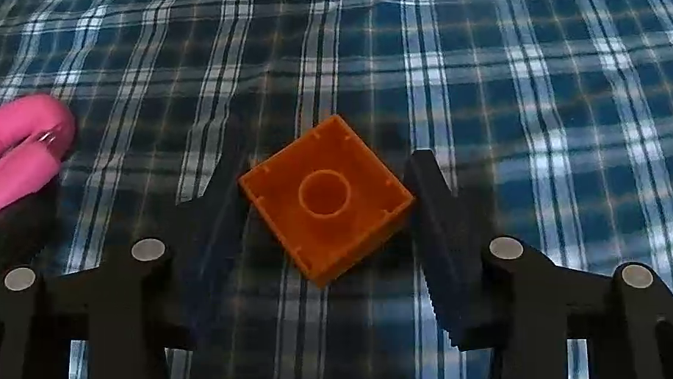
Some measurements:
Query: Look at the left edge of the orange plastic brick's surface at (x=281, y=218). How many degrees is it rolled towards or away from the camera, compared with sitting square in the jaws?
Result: 5 degrees away
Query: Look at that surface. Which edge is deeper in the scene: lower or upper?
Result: upper
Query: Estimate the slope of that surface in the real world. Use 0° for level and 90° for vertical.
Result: 7 degrees
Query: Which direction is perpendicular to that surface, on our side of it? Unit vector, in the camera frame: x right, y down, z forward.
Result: (-0.07, -0.25, -0.97)
